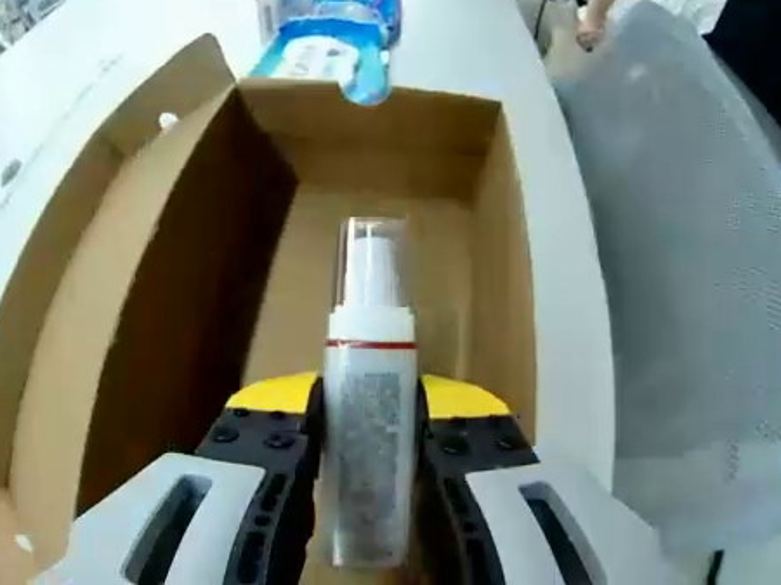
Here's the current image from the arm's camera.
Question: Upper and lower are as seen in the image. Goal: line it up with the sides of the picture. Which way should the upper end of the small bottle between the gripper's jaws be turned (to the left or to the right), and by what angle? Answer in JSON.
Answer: {"turn": "left", "degrees": 1}

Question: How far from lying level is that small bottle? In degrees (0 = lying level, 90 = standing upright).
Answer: 8 degrees

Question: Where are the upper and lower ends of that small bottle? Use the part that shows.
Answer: (x=373, y=219) and (x=367, y=568)

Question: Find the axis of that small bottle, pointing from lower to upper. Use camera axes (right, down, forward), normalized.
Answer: x=0.00, y=-0.97, z=0.25

